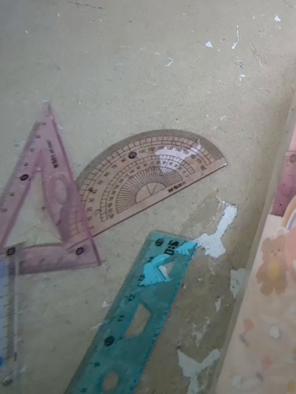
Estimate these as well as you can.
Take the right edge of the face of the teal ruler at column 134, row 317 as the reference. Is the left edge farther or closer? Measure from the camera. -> farther
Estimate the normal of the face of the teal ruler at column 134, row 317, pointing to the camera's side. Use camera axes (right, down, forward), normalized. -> [-0.47, -0.34, -0.81]
